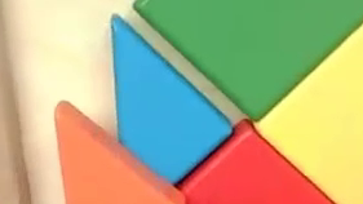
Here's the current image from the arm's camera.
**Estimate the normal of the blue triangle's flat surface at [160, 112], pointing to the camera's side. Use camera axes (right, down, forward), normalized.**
[-0.05, 0.29, -0.96]

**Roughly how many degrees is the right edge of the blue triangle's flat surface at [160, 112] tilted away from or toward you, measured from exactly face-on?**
5 degrees toward me.

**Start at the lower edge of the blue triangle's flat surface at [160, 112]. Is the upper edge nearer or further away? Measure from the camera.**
Nearer.

